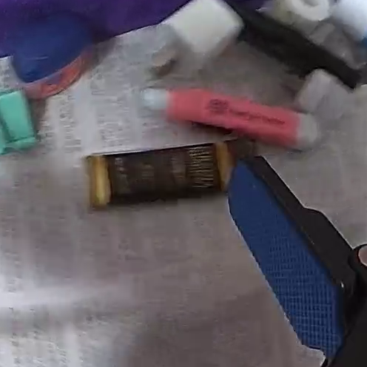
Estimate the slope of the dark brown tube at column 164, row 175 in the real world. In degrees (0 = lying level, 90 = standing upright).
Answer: 1 deg
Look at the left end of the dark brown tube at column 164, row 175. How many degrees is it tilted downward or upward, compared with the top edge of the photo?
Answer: down by 7 deg
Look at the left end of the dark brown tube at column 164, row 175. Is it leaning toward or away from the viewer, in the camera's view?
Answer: toward
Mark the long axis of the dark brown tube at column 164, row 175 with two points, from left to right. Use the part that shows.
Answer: column 86, row 183 and column 241, row 164
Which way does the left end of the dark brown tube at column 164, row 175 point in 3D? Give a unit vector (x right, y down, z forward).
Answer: x=-0.94, y=0.11, z=-0.31
